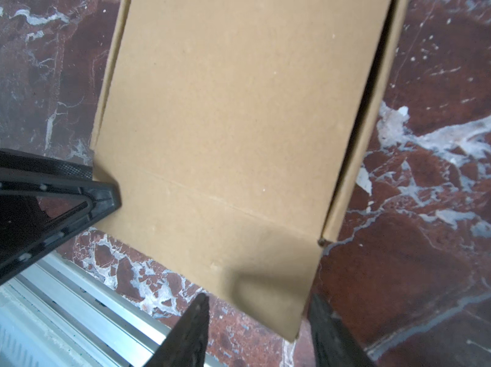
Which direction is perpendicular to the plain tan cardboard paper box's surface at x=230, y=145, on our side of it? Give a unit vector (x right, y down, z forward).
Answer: x=-0.39, y=0.01, z=-0.92
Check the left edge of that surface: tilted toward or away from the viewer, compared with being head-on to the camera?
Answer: Away
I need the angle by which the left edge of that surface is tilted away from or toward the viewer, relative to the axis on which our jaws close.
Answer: Away by 21°
